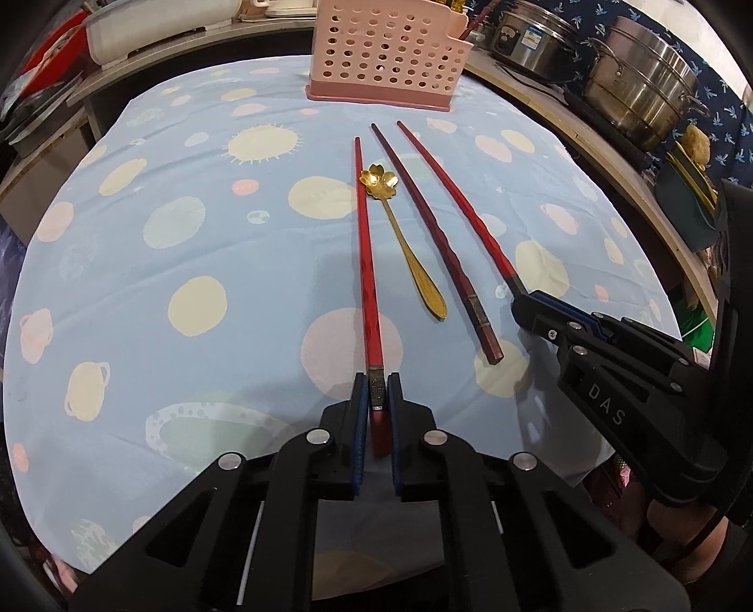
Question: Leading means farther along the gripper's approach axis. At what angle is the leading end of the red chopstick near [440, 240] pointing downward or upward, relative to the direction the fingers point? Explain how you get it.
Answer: Ends: upper [372, 123]; lower [497, 363]
Axis, lower to upper (right, down, forward): [-0.28, -0.86, 0.43]
Fingers: [-0.01, -0.27, 0.96]
Result: Up by 48°

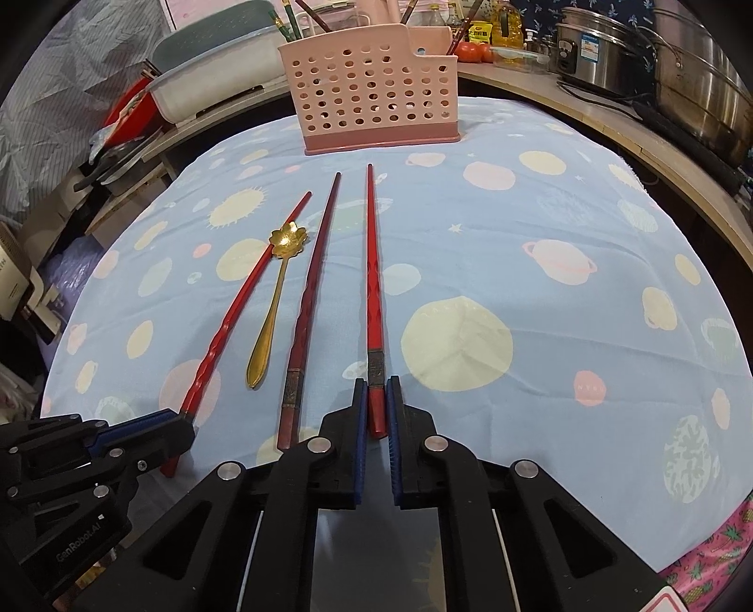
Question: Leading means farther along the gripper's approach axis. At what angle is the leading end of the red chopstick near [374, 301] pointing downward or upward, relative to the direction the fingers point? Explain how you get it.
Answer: Ends: upper [370, 164]; lower [378, 438]
Axis, lower to upper (right, down, forward): [-0.03, -0.78, 0.62]
Fingers: [0.00, -0.22, 0.98]
Result: Up by 39°

